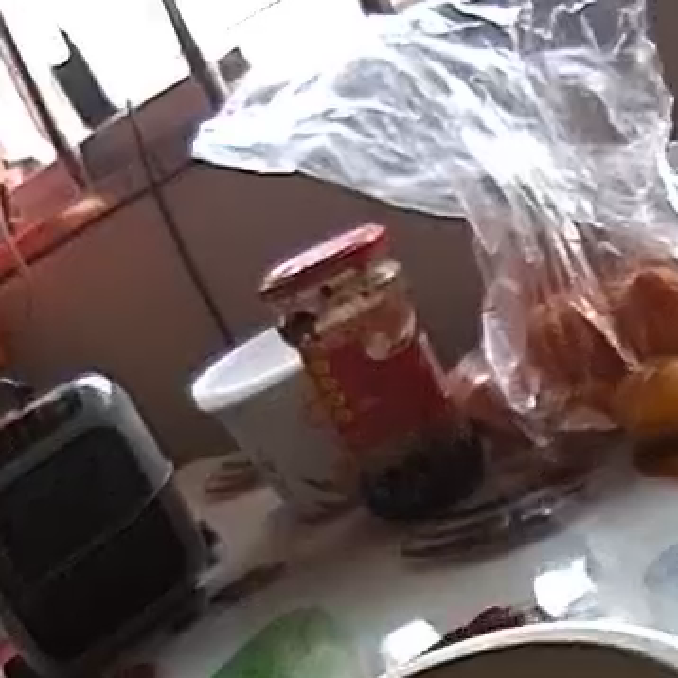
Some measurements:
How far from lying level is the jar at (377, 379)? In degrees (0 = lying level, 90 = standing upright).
86 degrees.

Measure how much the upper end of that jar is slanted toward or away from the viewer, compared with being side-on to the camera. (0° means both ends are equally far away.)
Toward the viewer by 15 degrees.

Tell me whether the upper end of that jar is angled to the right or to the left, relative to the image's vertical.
To the left.

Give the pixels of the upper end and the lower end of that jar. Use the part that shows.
(316, 244) and (440, 514)

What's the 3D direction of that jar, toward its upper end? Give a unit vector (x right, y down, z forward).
(-0.42, -0.88, -0.21)

